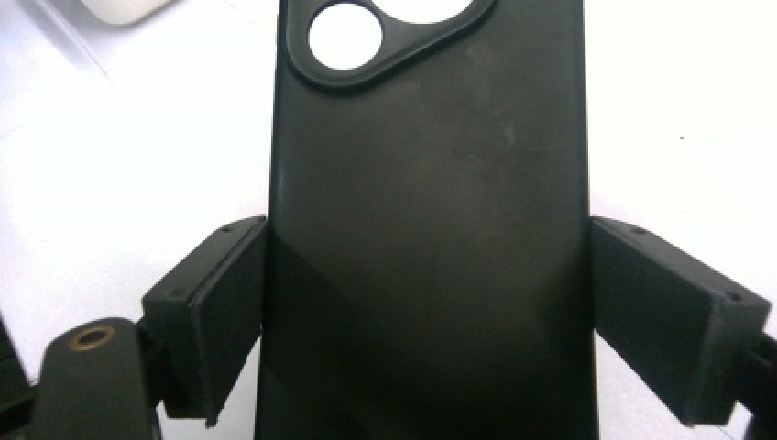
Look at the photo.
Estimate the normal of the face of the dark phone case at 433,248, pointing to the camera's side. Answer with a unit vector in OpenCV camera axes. (-0.01, -0.06, -1.00)
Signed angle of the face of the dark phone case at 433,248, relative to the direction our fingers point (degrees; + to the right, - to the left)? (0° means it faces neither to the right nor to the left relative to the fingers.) -1
